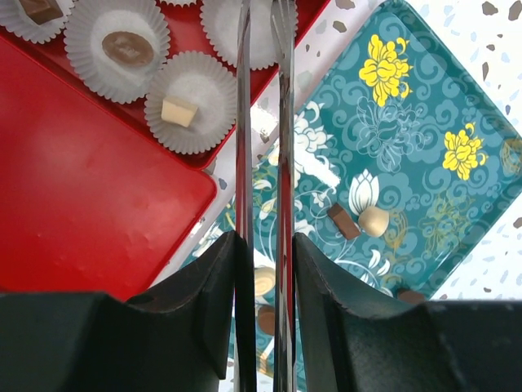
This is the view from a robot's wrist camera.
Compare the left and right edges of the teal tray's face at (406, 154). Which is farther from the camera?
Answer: the right edge
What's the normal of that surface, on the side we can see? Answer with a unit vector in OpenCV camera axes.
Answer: (0.18, 0.26, -0.95)
